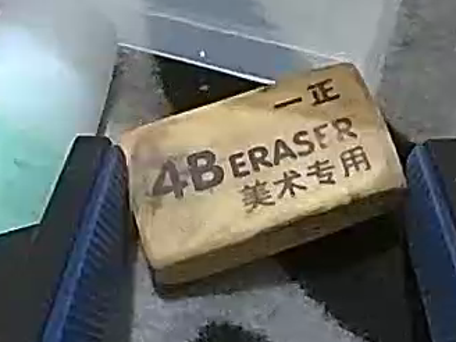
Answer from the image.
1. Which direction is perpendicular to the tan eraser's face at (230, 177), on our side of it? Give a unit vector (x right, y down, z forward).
[-0.17, -0.20, -0.97]
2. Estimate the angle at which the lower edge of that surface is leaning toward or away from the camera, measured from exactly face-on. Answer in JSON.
{"direction": "toward", "degrees": 11}
